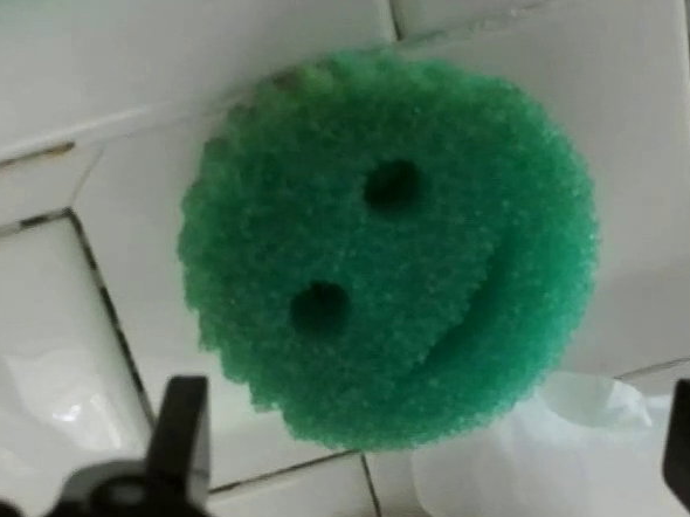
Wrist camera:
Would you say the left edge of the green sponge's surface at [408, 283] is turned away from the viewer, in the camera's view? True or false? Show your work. Normal (right, down, forward): (0.11, 0.29, -0.95)
Result: false
